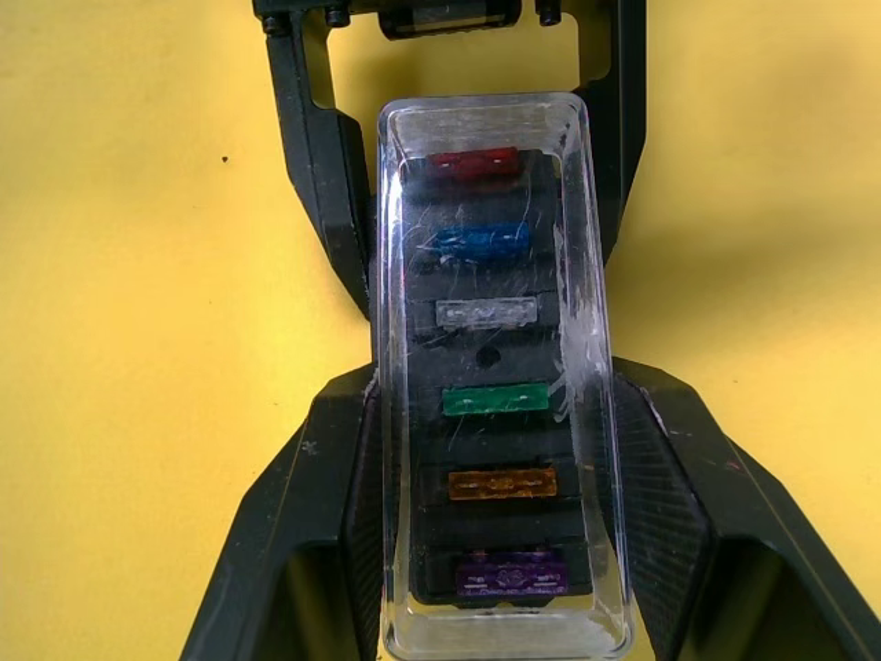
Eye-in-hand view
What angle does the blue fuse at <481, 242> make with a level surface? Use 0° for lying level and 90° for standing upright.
1°

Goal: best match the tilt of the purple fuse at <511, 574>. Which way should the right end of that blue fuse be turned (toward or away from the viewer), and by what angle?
turn it toward the viewer by 3°

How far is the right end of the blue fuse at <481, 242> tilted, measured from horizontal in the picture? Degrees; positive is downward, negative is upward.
-3

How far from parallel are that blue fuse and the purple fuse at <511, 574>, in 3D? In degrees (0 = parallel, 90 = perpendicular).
3°

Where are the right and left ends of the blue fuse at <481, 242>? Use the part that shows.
<529, 240> and <434, 244>

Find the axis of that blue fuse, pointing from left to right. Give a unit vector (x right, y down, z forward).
x=1.00, y=-0.04, z=-0.02

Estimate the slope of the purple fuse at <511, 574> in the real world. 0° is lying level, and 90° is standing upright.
3°

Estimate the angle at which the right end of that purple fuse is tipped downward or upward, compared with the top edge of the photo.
down by 1°

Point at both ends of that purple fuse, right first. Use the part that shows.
<567, 575> and <456, 573>

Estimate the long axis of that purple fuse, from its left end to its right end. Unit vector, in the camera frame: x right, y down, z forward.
x=1.00, y=0.00, z=-0.07

